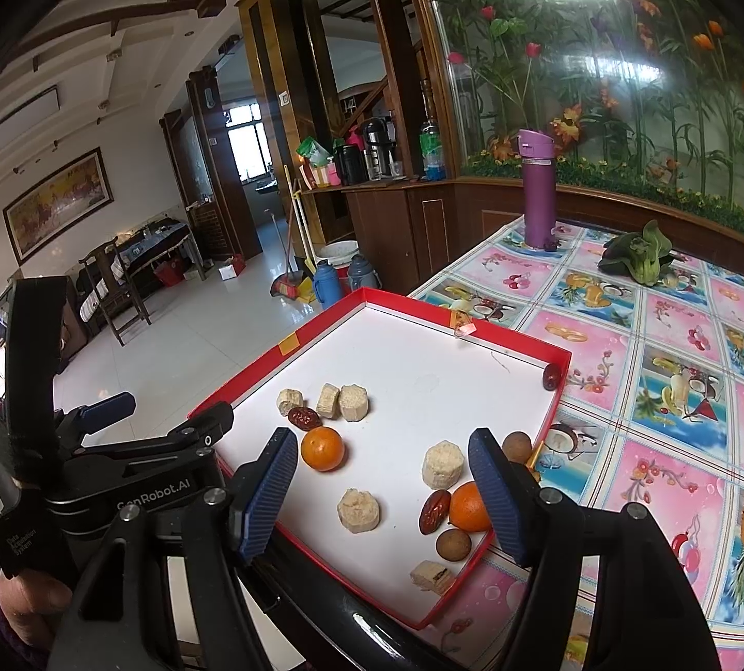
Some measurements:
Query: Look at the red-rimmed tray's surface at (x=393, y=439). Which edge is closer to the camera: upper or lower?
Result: the lower edge
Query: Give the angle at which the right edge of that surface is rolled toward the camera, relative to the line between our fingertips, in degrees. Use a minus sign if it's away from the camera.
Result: 7
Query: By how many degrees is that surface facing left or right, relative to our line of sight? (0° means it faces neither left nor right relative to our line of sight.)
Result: 6° left
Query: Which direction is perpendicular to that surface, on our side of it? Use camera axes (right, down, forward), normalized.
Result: x=-0.13, y=-0.80, z=-0.58
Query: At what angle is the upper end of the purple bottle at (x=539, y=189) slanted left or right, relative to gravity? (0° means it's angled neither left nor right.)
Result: 4° left
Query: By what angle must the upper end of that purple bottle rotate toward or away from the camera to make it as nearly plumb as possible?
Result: turn it 1° away from the camera
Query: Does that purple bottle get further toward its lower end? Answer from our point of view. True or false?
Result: true
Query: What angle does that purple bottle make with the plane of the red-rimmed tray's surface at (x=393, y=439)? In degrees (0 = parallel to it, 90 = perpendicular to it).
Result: 86°
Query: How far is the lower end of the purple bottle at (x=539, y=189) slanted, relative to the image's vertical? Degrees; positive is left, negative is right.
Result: -2
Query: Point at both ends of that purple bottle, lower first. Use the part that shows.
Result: (x=539, y=249) and (x=535, y=130)
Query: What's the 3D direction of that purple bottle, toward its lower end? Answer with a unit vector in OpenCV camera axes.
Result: x=0.20, y=0.80, z=0.56
